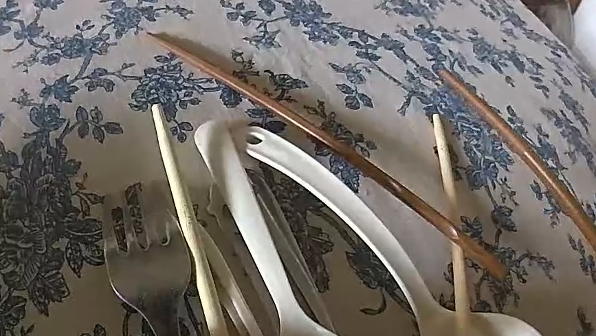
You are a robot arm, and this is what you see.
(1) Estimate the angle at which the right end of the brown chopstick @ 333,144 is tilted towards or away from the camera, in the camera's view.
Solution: 15 degrees towards the camera
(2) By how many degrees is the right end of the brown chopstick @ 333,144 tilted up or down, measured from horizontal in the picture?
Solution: 34 degrees down
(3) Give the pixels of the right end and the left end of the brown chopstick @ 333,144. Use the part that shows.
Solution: 504,276 and 145,35
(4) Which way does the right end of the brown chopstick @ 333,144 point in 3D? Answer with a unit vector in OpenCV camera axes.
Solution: [0.80, 0.55, -0.23]
